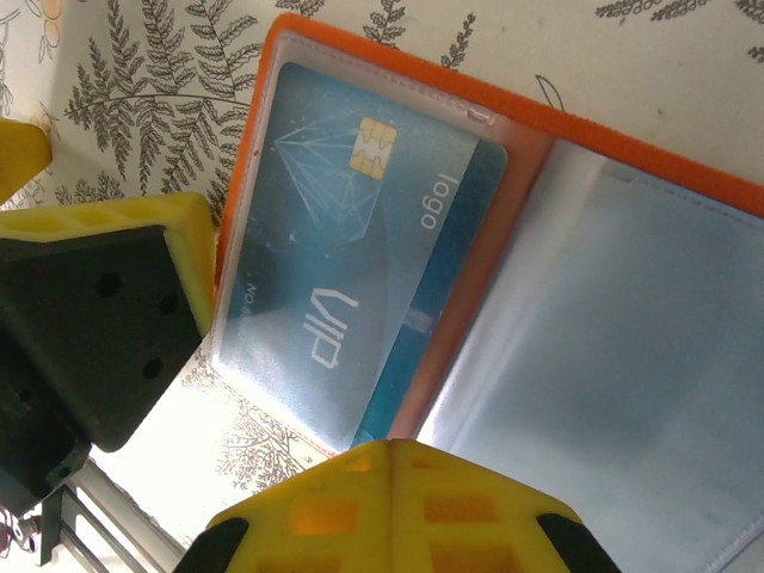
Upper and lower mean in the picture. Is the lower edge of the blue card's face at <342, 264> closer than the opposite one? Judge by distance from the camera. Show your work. Normal (right, down, forward): (-0.46, 0.27, -0.85)
Result: no
